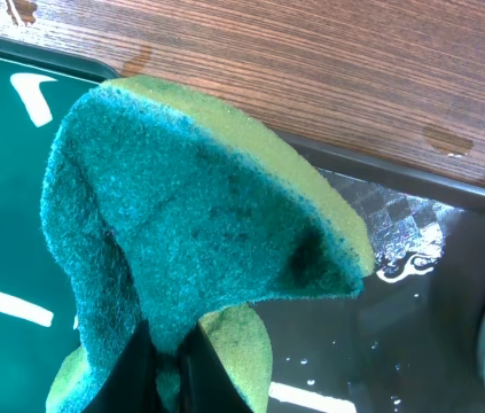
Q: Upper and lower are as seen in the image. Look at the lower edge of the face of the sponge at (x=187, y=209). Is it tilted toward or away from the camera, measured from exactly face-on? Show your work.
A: Normal (right, down, forward): x=-0.07, y=0.27, z=-0.96
Result: Away
